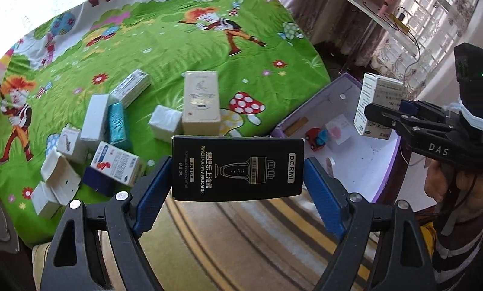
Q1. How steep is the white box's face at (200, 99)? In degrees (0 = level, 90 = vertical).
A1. 1 degree

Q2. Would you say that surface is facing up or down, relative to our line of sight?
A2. up

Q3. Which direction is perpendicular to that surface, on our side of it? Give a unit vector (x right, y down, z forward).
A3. (0.16, -0.39, -0.91)

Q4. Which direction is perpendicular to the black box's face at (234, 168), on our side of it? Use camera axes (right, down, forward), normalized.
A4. (0.20, 0.01, -0.98)

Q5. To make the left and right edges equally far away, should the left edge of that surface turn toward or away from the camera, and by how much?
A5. turn it 10 degrees away from the camera

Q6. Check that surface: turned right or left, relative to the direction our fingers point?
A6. right

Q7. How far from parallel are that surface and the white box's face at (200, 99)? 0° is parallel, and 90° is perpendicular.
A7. 24 degrees

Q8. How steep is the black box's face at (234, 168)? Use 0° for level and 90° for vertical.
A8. 24 degrees

